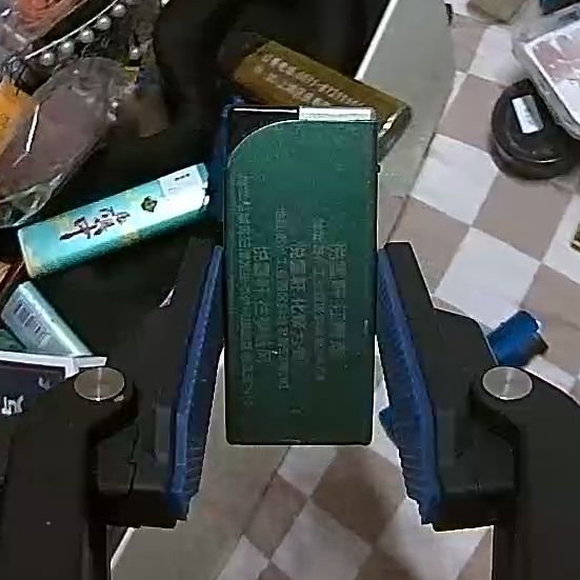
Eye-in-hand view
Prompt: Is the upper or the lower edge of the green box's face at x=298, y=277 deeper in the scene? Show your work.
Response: Normal (right, down, forward): x=0.01, y=0.21, z=-0.98
Result: lower

